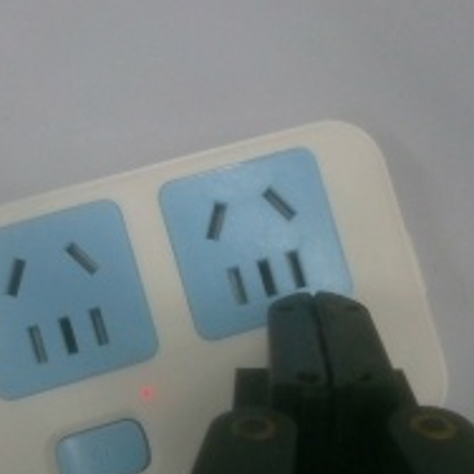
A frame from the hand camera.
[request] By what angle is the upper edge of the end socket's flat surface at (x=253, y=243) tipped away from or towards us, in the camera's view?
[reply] 9° away from us.
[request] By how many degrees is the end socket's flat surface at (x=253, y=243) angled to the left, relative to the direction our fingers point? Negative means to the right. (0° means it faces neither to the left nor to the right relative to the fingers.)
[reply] -5
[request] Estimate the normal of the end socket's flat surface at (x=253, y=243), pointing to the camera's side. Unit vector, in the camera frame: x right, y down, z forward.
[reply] (0.05, -0.17, -0.98)
